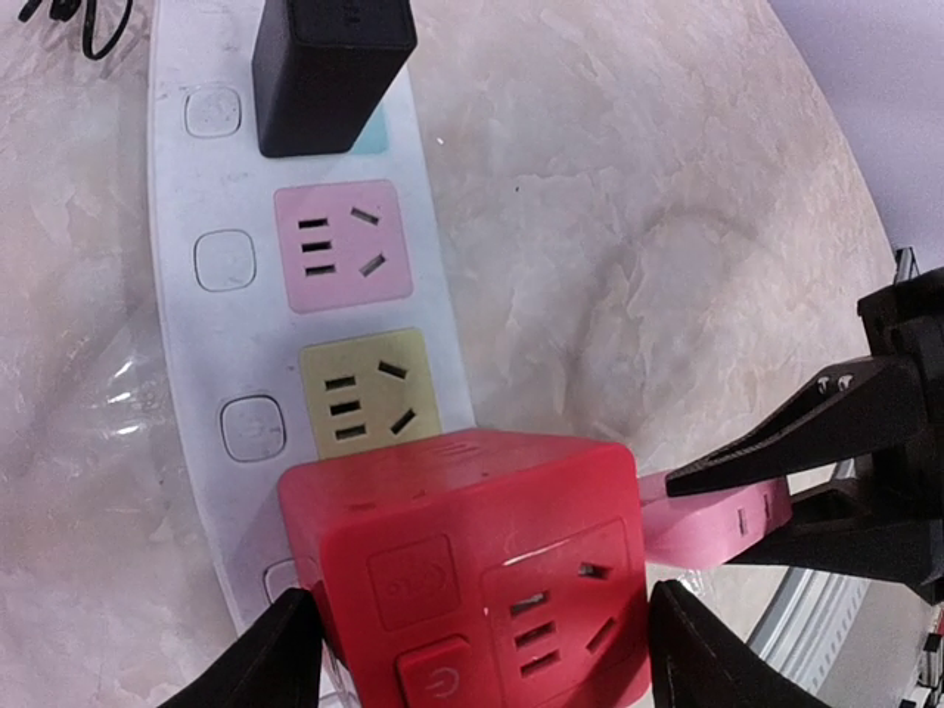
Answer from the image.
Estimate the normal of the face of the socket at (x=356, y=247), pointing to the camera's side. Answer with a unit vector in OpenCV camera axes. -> x=0.44, y=-0.08, z=-0.89
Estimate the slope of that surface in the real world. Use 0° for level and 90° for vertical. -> 1°
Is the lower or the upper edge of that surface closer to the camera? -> lower
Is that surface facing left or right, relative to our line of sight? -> right
